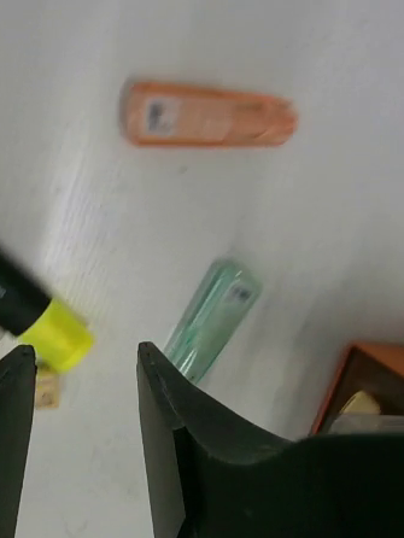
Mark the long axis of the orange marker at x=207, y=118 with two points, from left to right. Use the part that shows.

x=122, y=113 and x=297, y=123

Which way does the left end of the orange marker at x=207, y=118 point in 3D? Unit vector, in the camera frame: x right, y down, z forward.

(-0.87, 0.04, -0.49)

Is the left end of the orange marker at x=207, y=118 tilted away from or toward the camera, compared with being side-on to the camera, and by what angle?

Toward the camera by 30°

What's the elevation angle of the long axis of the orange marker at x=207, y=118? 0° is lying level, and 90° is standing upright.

4°

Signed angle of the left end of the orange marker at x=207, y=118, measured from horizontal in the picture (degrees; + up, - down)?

3

